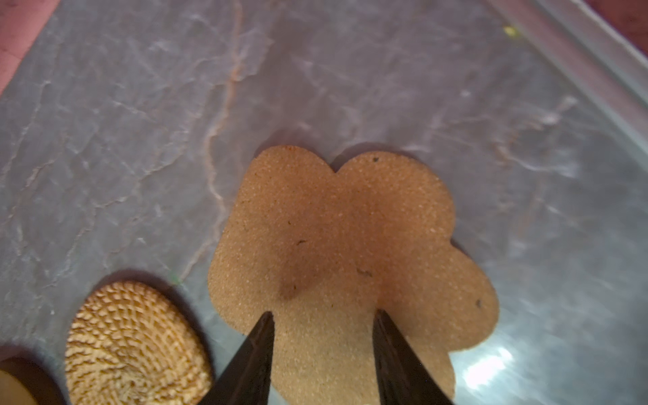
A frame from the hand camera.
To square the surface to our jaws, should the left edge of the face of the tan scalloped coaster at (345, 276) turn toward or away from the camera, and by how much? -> Turn it 13° toward the camera
